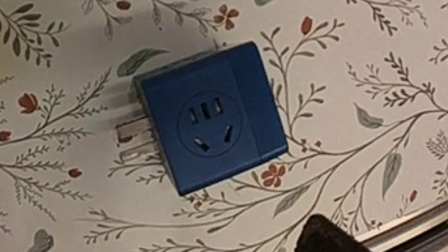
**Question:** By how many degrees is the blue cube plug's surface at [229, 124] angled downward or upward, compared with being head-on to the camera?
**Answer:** 7 deg downward

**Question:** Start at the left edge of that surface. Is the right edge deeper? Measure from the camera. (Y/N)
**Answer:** Y

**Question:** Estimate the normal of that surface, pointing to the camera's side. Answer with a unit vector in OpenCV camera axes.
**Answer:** [0.26, 0.13, -0.96]

